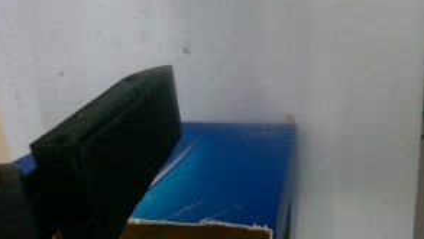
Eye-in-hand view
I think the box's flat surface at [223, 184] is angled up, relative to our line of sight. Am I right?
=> yes
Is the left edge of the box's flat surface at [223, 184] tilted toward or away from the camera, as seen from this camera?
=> away
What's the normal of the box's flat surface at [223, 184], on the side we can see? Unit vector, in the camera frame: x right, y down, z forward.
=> x=-0.08, y=-0.92, z=-0.38
